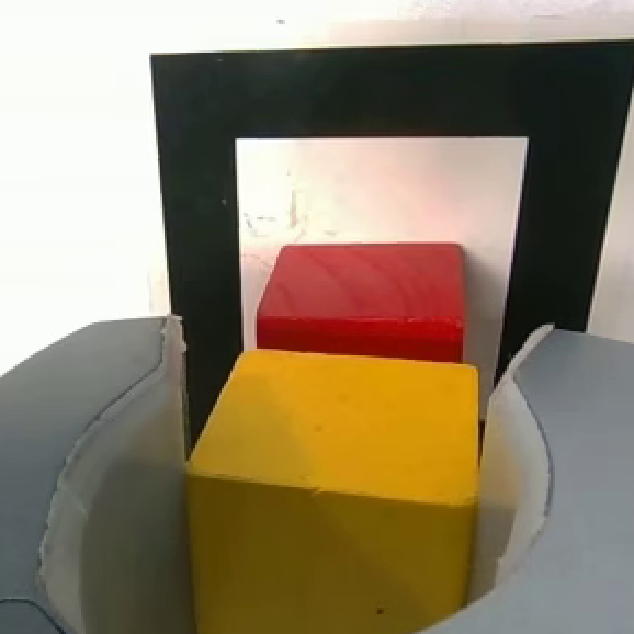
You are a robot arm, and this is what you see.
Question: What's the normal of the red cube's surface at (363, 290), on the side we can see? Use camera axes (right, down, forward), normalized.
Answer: (-0.01, -0.90, -0.43)

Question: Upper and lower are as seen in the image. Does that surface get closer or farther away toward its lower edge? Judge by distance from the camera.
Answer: closer

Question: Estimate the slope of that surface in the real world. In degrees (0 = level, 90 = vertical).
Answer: 90°

